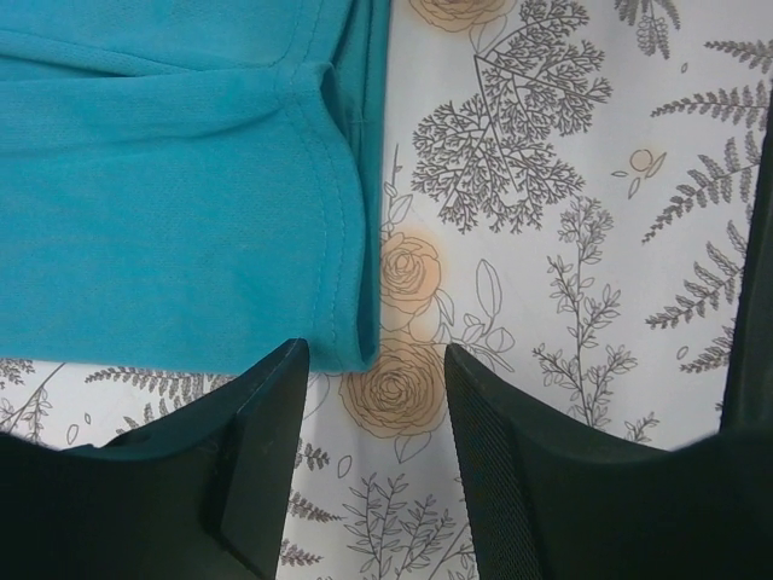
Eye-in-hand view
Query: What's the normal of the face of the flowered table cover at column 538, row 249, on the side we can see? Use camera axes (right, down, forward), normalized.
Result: x=-0.07, y=0.04, z=-1.00
